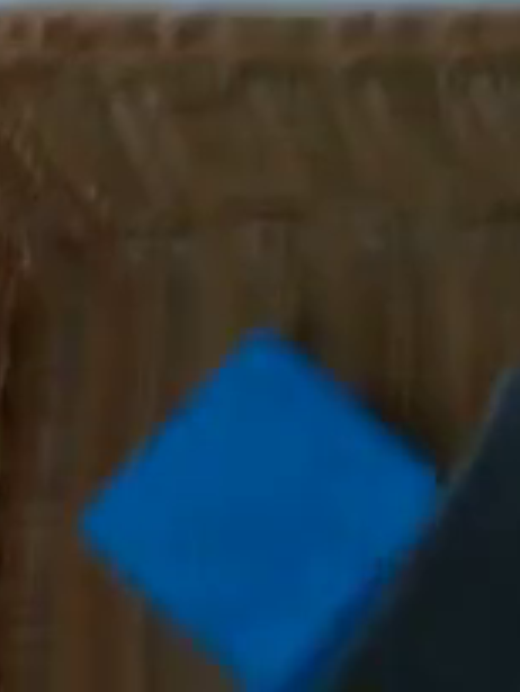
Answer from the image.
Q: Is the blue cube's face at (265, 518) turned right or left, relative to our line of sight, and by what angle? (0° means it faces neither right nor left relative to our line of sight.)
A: left by 9 degrees
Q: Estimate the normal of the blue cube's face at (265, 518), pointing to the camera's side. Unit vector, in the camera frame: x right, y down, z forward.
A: (-0.16, -0.30, -0.94)
